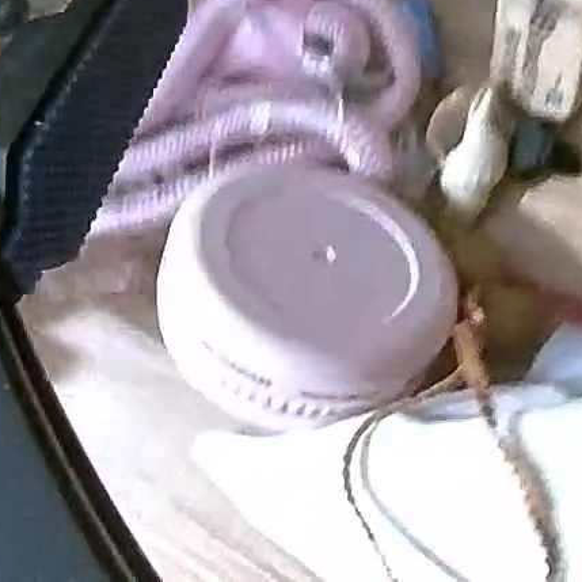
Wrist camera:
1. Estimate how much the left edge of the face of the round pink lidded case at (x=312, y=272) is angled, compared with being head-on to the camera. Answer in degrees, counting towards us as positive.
17
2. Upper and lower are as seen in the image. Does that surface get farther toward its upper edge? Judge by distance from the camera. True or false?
true
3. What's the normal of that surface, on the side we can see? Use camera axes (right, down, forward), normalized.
x=0.23, y=-0.52, z=-0.82
